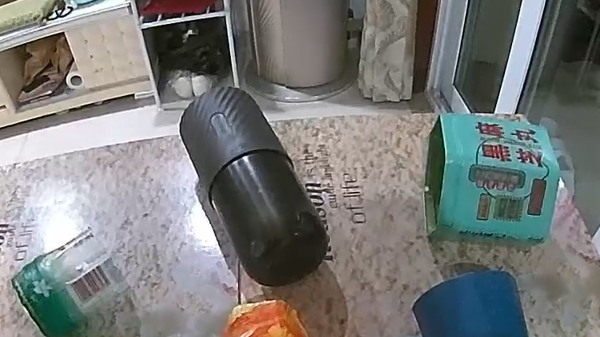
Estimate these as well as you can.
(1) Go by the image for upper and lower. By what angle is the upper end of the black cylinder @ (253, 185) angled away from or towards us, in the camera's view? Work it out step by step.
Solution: Ends: upper (207, 92); lower (298, 279)
Axis, lower to upper (right, down, forward): [-0.41, -0.73, 0.55]
Result: Away by 36°.
